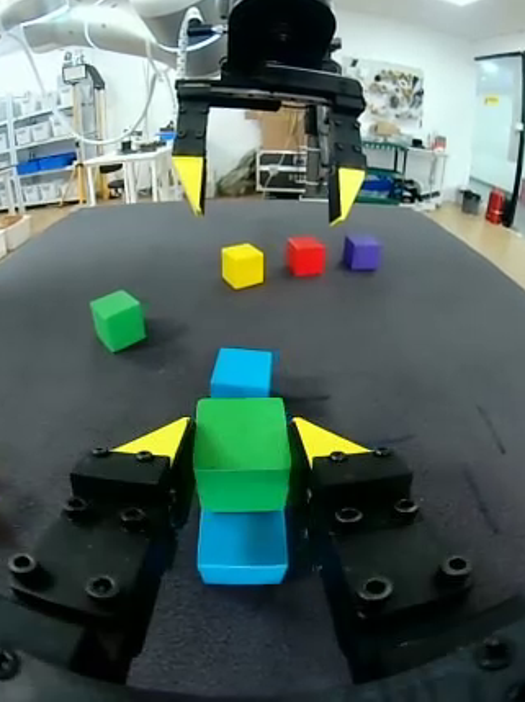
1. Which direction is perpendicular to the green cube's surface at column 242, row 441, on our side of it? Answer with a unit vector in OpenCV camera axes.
[0.01, -0.79, -0.61]
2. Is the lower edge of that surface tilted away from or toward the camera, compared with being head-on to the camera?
Toward
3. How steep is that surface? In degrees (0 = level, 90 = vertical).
0°
